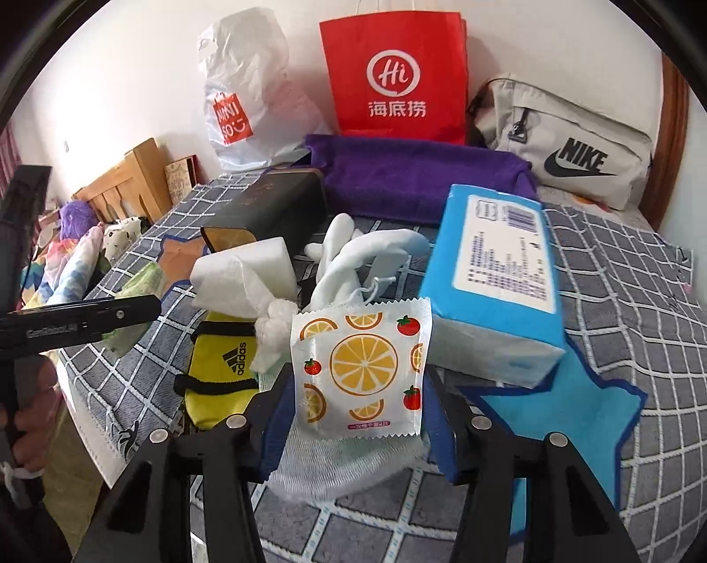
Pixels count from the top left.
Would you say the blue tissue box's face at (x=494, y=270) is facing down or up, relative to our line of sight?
Up.
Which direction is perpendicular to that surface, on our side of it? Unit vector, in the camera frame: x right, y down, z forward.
(-0.14, -0.68, -0.72)
